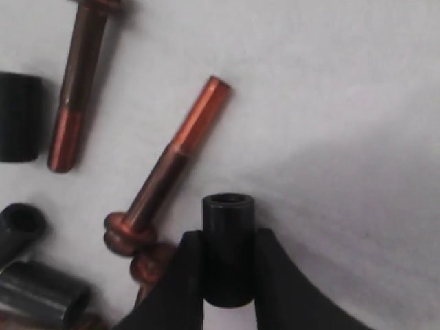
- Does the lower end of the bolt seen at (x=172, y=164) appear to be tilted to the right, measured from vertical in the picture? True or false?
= False
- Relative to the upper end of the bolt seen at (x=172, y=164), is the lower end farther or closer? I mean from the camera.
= Farther
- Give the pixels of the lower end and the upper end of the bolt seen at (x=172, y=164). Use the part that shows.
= (x=117, y=254) and (x=222, y=81)
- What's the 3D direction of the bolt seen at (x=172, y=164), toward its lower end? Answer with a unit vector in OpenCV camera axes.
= (-0.52, 0.82, 0.25)
